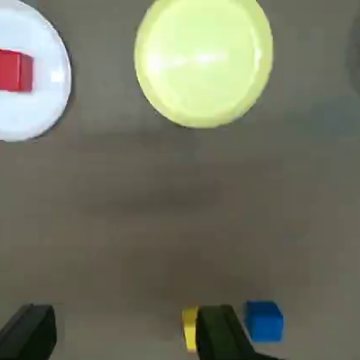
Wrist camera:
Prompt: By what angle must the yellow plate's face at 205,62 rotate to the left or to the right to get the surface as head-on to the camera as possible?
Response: Turn it 8 deg left.

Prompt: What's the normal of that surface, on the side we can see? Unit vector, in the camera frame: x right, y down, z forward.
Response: x=0.07, y=0.21, z=-0.98

